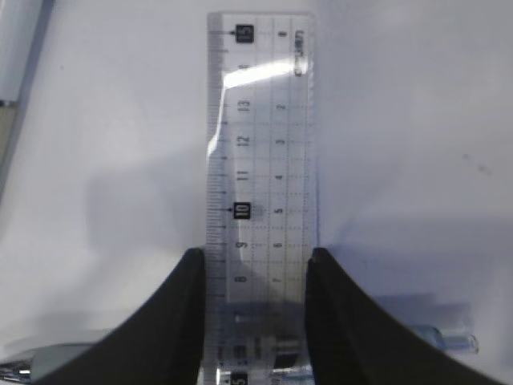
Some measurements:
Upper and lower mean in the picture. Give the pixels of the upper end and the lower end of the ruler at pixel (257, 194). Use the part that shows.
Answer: (258, 13) and (256, 384)
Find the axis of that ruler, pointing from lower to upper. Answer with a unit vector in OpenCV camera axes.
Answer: (0.01, -1.00, -0.09)
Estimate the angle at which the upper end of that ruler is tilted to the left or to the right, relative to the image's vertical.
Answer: 0 degrees.
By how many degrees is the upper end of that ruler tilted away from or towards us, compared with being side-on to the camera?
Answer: Towards us by 7 degrees.
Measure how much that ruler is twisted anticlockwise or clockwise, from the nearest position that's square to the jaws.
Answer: Clockwise by 1 degree.
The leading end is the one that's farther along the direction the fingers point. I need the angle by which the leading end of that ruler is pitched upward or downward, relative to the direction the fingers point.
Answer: Upward by 69 degrees.
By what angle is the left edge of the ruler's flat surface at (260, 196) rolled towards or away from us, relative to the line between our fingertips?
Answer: Towards us by 1 degree.
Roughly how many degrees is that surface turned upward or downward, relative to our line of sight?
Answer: Downward by 6 degrees.
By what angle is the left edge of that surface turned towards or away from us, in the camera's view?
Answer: Towards us by 3 degrees.
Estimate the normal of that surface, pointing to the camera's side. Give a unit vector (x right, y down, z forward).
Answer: (0.04, 0.09, -1.00)
